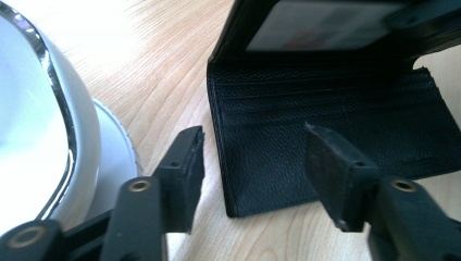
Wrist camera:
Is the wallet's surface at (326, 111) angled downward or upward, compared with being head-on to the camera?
up
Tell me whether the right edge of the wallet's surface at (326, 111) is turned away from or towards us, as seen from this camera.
away
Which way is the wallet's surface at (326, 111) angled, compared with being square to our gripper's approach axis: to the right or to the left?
right
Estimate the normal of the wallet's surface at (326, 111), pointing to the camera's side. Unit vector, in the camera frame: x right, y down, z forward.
(0.14, -0.37, -0.92)
